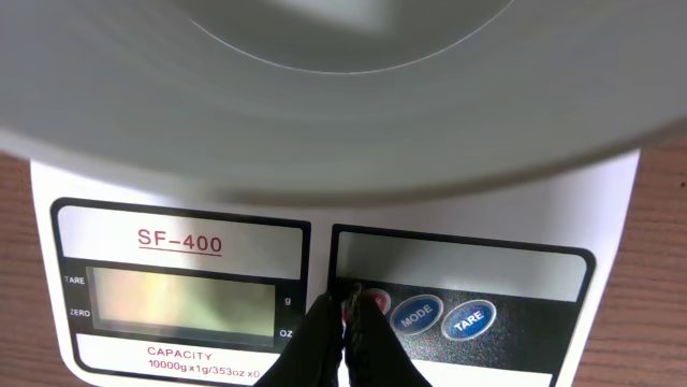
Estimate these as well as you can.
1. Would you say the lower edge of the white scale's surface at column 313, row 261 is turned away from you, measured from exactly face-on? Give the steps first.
Normal (right, down, forward): [-0.04, 0.26, -0.96]
Result: yes
